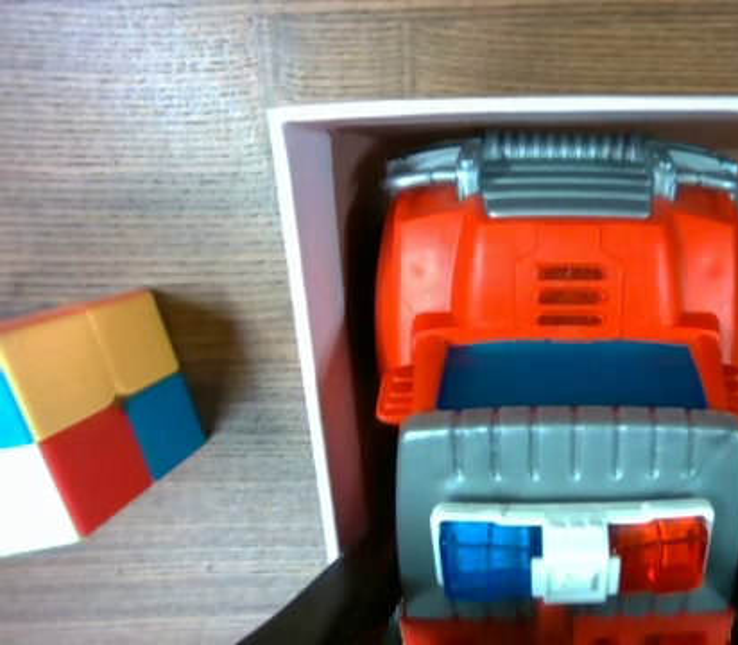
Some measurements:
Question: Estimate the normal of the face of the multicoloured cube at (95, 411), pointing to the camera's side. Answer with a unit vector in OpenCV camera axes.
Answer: (0.93, -0.14, -0.35)

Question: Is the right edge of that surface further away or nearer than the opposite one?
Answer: Further away.

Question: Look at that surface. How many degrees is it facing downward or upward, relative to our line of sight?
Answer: 8° up.

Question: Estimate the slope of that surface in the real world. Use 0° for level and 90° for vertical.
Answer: 89°.

